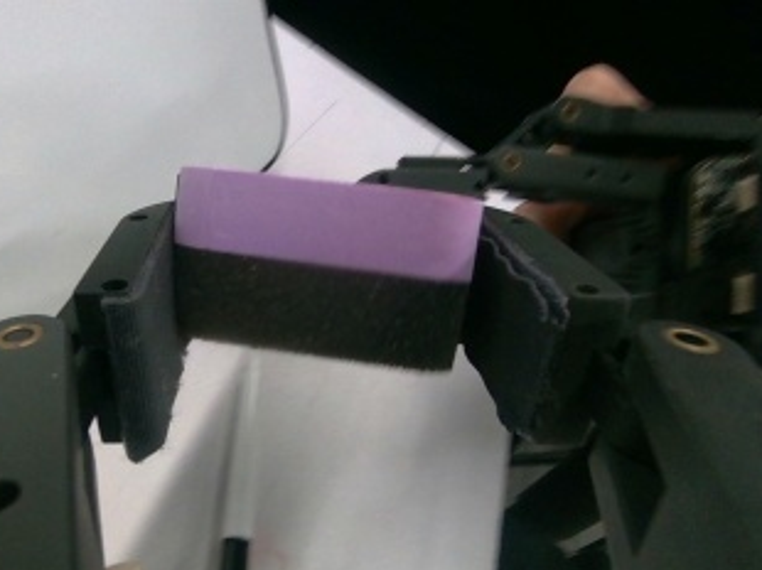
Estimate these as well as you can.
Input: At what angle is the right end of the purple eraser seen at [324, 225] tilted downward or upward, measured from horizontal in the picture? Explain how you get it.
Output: Ends: right [476, 244]; left [176, 208]
Result: 7° down
